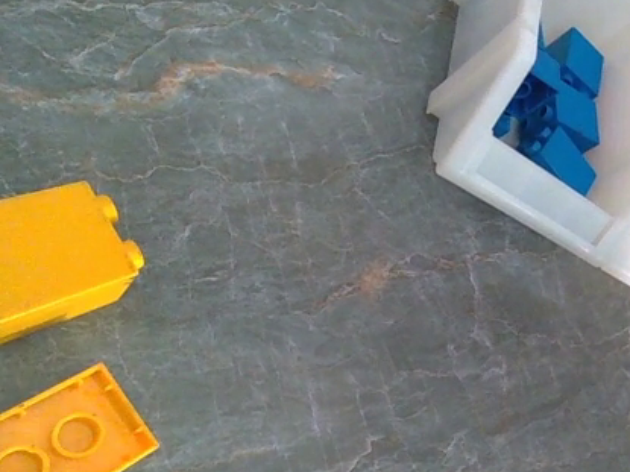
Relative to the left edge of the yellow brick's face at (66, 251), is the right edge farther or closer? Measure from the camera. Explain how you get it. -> Normal (right, down, forward): x=0.46, y=-0.35, z=-0.82
Result: Farther
